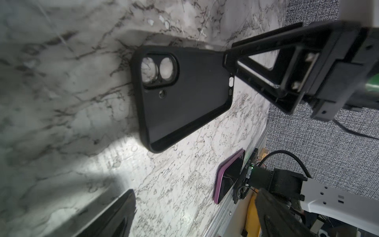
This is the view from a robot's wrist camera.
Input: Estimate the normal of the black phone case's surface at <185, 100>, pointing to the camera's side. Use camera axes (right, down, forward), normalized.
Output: x=0.74, y=0.24, z=-0.63
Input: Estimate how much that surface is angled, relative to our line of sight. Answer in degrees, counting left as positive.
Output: -47
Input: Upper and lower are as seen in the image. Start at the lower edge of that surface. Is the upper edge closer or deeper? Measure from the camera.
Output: Closer.
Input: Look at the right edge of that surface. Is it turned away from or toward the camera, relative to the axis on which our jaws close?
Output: Away.
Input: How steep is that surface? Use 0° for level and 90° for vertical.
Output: 2 deg.
